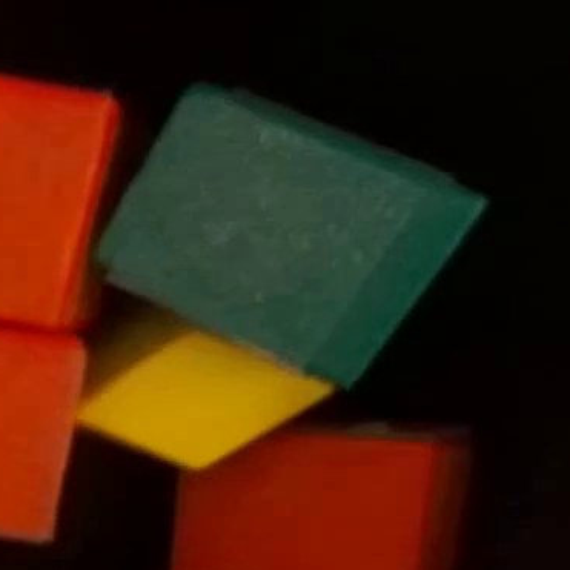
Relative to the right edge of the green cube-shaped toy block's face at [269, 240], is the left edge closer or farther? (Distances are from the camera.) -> closer
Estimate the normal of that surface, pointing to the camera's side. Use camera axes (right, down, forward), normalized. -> (0.16, -0.03, -0.99)
